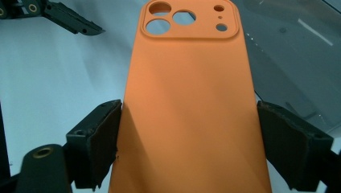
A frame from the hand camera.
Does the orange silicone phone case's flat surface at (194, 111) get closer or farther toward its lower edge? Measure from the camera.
closer
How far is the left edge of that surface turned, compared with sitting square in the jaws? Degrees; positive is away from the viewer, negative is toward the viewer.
3
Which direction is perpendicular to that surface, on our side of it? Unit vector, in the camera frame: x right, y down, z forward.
(-0.05, -0.42, -0.91)
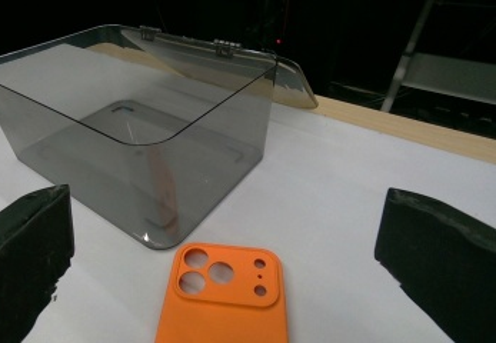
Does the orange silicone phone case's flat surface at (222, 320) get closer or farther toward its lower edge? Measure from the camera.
closer
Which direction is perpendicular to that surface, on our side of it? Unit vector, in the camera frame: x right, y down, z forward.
(0.06, -0.75, -0.66)
